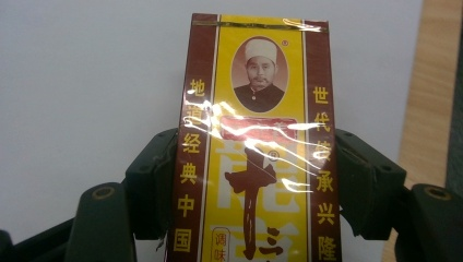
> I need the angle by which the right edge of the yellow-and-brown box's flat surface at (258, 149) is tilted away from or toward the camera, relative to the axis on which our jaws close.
1° toward the camera.
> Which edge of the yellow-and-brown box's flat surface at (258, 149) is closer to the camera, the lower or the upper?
The lower edge.
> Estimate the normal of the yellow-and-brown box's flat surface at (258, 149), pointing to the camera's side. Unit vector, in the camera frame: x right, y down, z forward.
x=0.00, y=-0.24, z=-0.97
